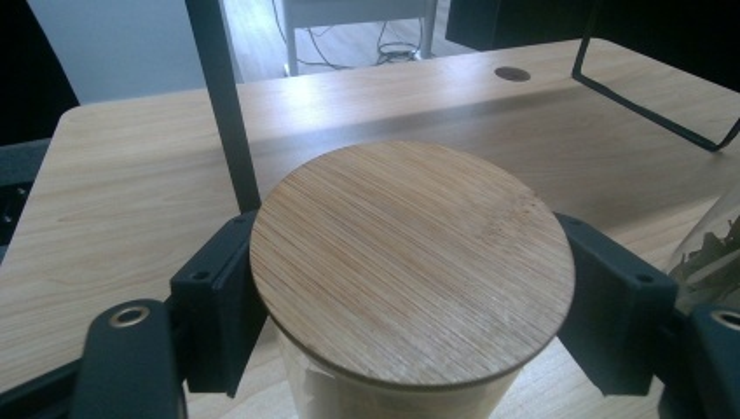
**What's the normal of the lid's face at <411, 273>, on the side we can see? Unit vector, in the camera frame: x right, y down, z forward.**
[0.04, -0.70, -0.71]

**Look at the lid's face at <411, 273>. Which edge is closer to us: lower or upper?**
lower

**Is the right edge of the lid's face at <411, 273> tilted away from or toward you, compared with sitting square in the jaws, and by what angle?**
2 degrees away

